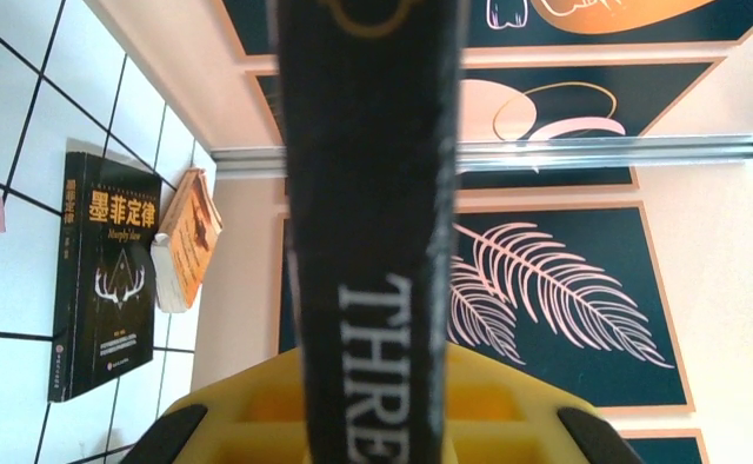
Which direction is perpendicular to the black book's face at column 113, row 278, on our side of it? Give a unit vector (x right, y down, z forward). [1.00, -0.02, -0.03]
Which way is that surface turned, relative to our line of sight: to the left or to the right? right
